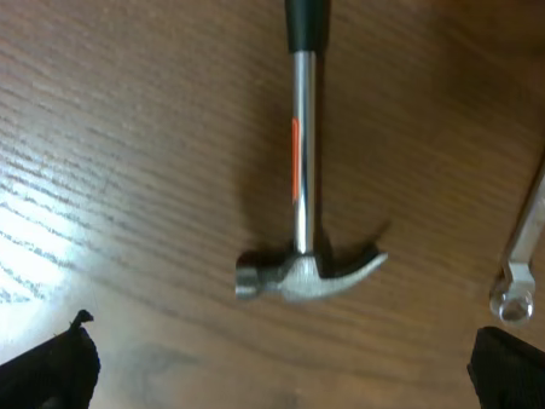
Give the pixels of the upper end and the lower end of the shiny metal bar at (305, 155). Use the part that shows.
(304, 51) and (305, 253)

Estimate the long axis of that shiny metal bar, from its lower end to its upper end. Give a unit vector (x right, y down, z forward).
[-0.02, -0.98, -0.19]

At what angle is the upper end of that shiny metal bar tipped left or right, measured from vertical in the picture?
0°

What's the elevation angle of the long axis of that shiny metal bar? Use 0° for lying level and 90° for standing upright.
2°

